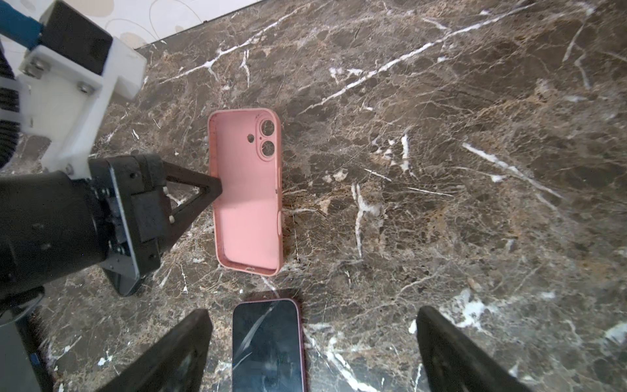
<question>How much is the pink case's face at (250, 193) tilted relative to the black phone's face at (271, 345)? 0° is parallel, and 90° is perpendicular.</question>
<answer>23 degrees.</answer>
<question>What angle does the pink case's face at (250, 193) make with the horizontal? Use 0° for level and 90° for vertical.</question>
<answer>25 degrees.</answer>
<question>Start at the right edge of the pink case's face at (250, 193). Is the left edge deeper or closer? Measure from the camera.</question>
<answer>Deeper.</answer>
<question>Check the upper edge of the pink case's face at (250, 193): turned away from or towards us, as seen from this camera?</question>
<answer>Towards us.</answer>
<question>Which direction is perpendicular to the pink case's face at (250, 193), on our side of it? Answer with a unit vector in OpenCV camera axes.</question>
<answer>[-0.28, 0.14, -0.95]</answer>
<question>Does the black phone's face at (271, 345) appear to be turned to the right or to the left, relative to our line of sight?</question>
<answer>To the left.</answer>
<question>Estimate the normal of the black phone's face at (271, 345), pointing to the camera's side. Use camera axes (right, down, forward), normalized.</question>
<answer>[-0.27, -0.26, -0.93]</answer>
